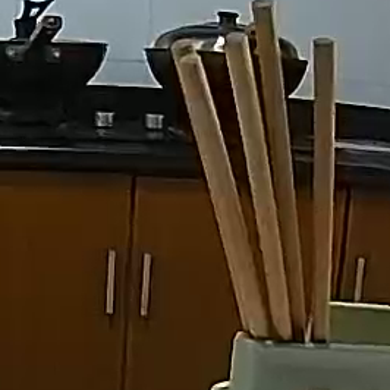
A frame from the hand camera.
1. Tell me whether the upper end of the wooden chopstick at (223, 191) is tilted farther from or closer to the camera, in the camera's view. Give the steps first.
Ends: upper (183, 43); lower (260, 339)
Axis, lower to upper (right, down, forward): (-0.22, -0.82, -0.53)
Result: Closer to the camera.
